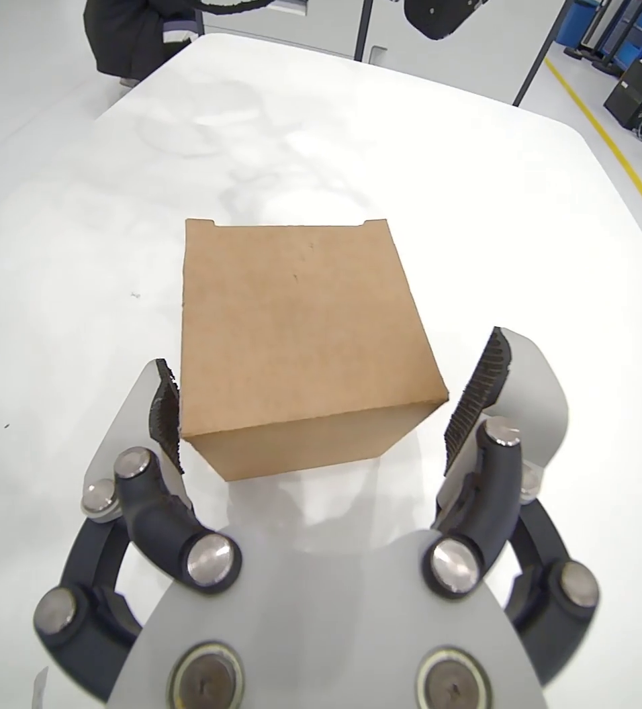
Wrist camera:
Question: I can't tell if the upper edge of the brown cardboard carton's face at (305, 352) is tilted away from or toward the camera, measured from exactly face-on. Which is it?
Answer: away

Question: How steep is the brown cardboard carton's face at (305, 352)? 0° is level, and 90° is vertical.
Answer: 3°

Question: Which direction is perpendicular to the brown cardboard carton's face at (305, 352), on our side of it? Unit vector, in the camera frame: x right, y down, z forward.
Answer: [0.08, -0.44, -0.90]

